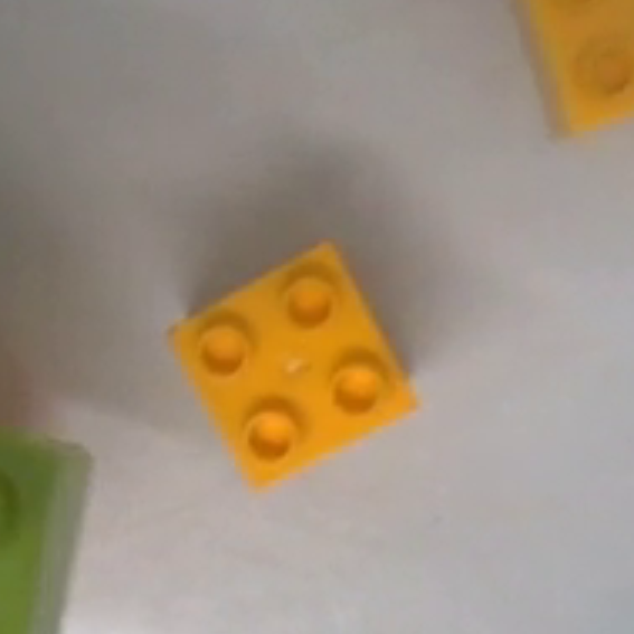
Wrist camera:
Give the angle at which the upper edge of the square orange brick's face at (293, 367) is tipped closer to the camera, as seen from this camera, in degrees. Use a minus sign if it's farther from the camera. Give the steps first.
Normal (right, down, forward): (-0.02, 0.05, -1.00)
Result: 5
